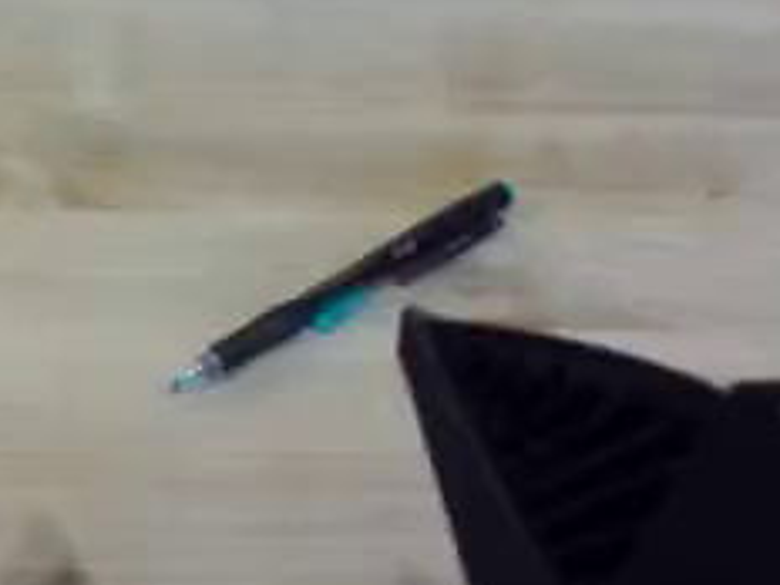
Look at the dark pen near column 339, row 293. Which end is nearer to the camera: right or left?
Left.
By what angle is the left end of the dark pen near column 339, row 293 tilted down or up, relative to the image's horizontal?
29° down.
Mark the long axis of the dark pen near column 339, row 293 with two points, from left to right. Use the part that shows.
column 170, row 386 and column 515, row 197
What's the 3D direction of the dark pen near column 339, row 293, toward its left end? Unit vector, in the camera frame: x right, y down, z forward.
x=-0.78, y=0.45, z=-0.43
